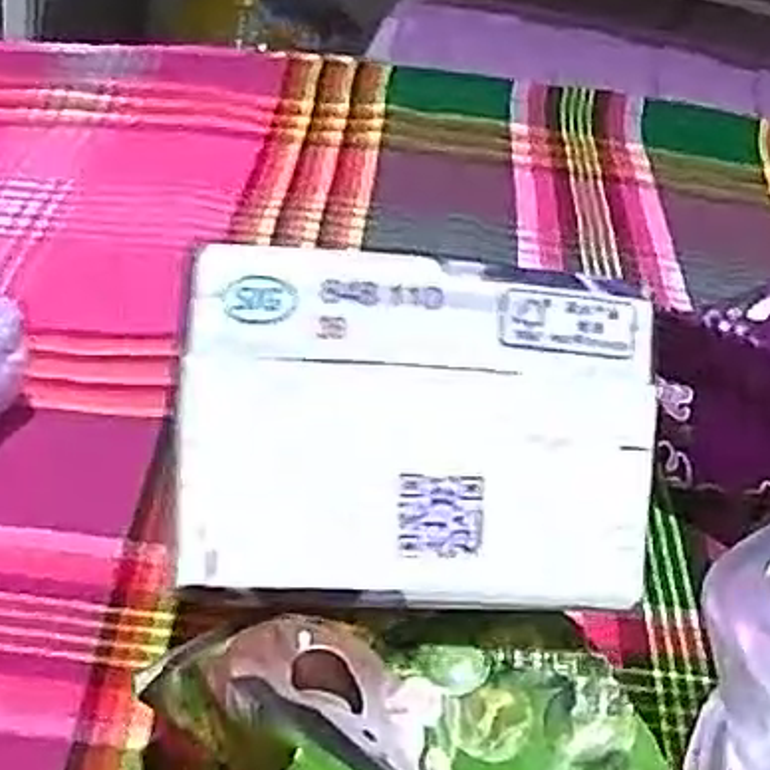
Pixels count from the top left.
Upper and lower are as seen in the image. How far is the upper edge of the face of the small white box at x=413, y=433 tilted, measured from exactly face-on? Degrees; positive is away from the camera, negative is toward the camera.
4
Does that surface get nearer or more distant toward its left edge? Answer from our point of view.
nearer
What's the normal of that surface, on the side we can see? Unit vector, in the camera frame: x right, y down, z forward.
[0.12, -0.10, -0.99]
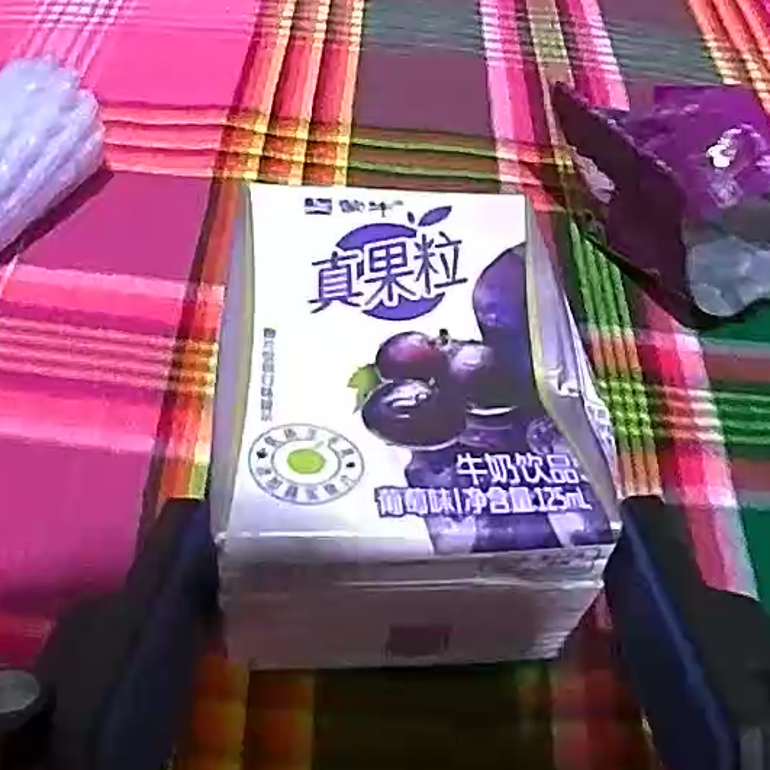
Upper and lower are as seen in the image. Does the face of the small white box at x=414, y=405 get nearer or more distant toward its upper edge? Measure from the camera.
more distant
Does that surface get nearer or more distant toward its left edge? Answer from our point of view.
nearer
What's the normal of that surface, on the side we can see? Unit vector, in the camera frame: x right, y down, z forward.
[0.13, -0.63, -0.77]
